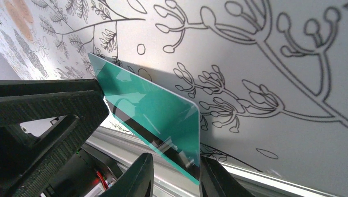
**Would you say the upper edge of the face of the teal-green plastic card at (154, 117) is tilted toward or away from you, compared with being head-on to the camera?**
toward me

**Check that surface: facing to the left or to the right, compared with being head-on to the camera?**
to the left

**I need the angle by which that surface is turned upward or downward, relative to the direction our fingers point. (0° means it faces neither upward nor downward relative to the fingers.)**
downward by 11°

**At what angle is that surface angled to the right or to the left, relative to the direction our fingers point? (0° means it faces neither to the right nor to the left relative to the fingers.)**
to the left by 40°

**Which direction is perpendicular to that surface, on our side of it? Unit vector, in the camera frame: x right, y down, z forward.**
[-0.65, 0.46, -0.60]

